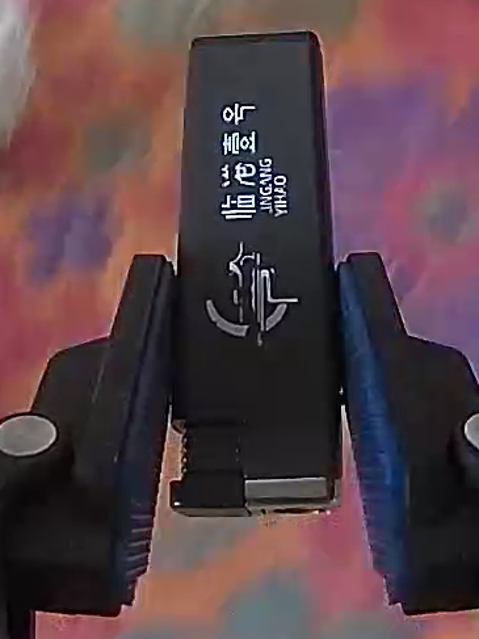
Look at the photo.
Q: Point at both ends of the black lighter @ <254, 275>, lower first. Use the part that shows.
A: <254, 516> and <254, 32>
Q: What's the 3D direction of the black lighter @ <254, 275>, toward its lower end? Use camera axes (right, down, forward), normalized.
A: (-0.01, 0.96, -0.27)
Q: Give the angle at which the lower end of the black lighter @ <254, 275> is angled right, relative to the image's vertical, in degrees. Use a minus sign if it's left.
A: 0
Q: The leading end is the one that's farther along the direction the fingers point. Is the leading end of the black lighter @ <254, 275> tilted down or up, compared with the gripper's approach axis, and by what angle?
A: 42° up
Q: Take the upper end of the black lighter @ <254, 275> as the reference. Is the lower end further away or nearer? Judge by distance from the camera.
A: Nearer
